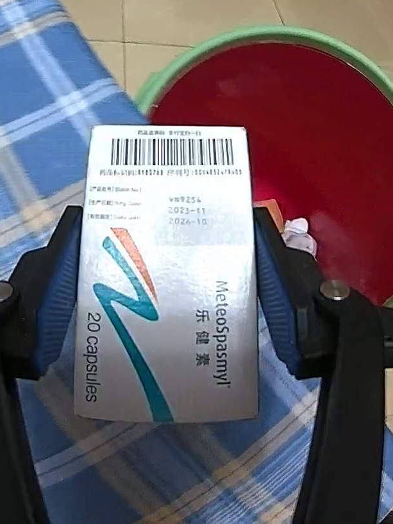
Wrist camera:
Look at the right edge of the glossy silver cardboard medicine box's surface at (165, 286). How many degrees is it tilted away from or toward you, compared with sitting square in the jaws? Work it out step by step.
Normal (right, down, forward): [0.12, -0.14, -0.98]
Line between the fingertips: [1.00, -0.01, 0.07]
Result: Away by 3 degrees.

